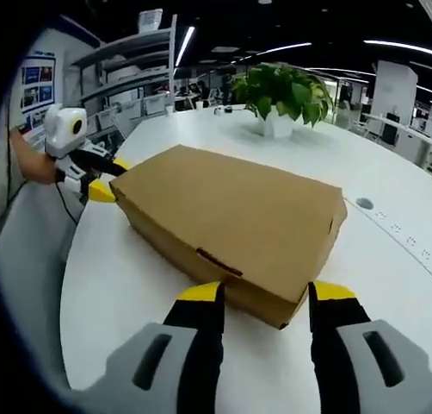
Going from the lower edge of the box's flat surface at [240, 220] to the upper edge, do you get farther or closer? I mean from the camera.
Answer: farther
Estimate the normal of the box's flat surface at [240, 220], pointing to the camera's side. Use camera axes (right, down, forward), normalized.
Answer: (-0.14, -0.77, -0.62)
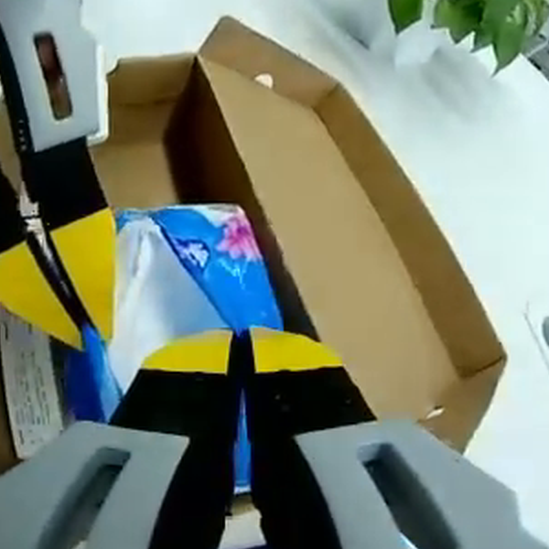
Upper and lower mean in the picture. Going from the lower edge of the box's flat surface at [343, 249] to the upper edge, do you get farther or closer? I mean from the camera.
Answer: farther
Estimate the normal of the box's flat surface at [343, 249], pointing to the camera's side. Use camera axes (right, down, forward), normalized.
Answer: (0.66, -0.48, -0.58)
